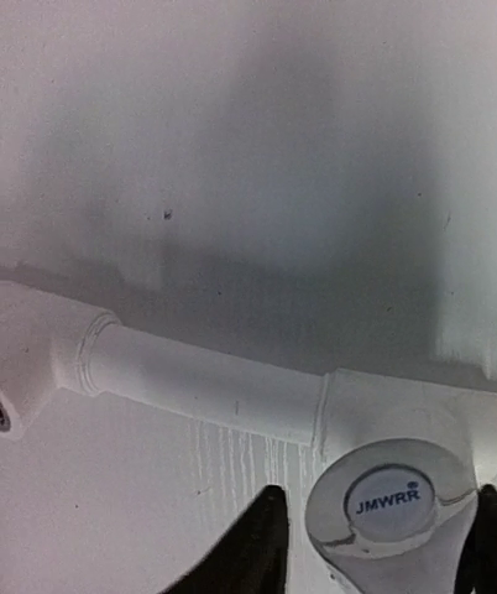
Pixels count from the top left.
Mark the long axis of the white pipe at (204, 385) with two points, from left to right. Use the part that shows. (92, 347) and (317, 416)
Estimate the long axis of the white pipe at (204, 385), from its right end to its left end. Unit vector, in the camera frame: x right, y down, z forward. [-0.94, -0.24, 0.23]
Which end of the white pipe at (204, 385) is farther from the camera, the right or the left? left
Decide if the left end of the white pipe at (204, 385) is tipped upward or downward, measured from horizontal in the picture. up
